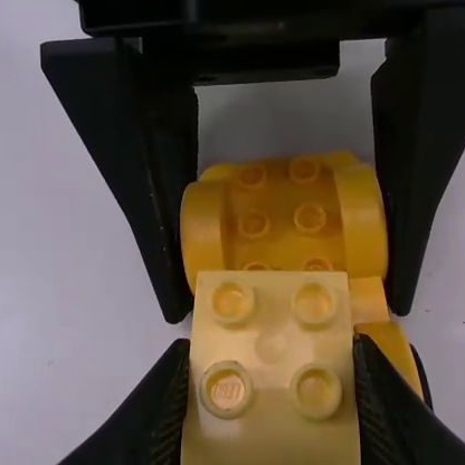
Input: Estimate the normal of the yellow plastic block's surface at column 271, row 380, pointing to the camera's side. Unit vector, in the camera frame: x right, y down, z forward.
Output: (-0.08, -0.40, -0.91)
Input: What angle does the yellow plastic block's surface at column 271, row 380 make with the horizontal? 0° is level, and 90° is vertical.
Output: 5 degrees
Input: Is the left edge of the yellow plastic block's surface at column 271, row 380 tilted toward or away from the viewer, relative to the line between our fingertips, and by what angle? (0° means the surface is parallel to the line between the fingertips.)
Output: 0 degrees
